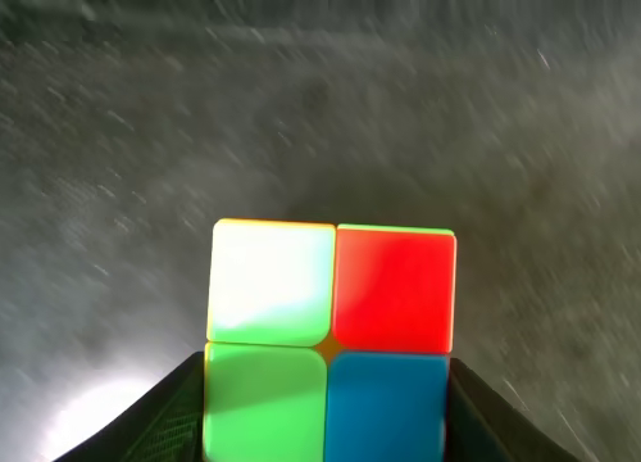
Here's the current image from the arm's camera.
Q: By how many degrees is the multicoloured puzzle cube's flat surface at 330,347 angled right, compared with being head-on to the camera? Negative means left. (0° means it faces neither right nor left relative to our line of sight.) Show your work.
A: Normal (right, down, forward): [-0.04, -0.09, -1.00]
Result: -1
